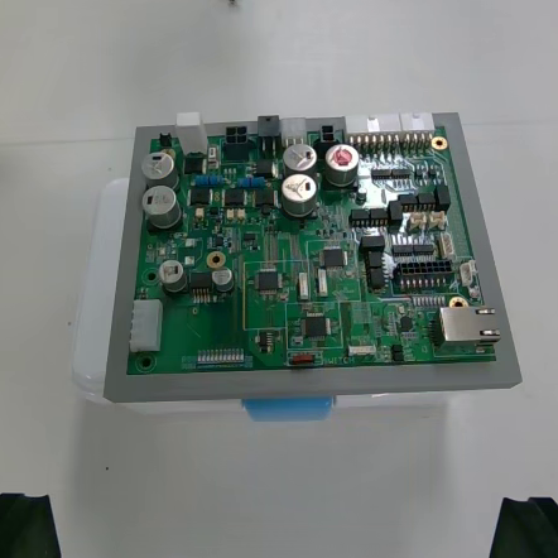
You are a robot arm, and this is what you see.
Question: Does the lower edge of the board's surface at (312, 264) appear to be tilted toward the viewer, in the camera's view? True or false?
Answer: True

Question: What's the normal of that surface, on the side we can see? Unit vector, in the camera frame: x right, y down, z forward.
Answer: x=-0.05, y=-0.40, z=-0.92

